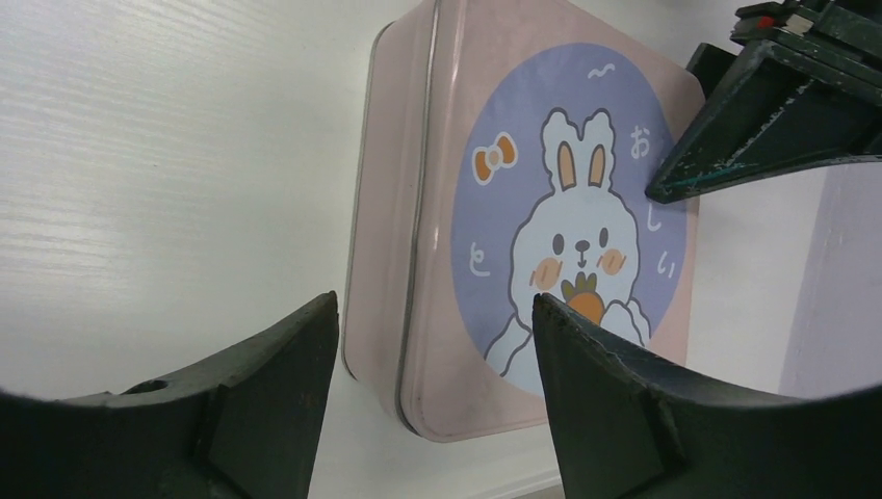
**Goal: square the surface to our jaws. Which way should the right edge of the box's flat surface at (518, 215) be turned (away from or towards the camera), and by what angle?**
Turn it towards the camera by 32°

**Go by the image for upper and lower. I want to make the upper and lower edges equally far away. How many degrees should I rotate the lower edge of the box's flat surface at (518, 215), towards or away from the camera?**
Turn it towards the camera by 1°

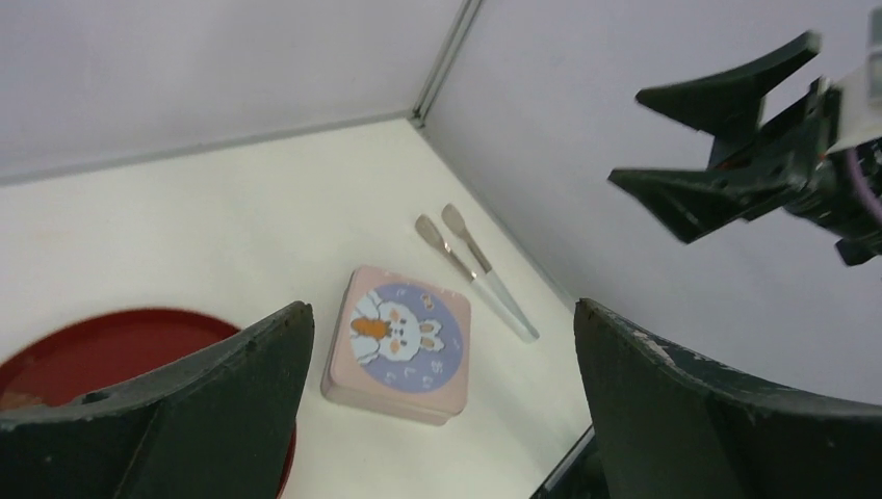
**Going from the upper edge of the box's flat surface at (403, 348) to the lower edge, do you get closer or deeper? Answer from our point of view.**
Closer

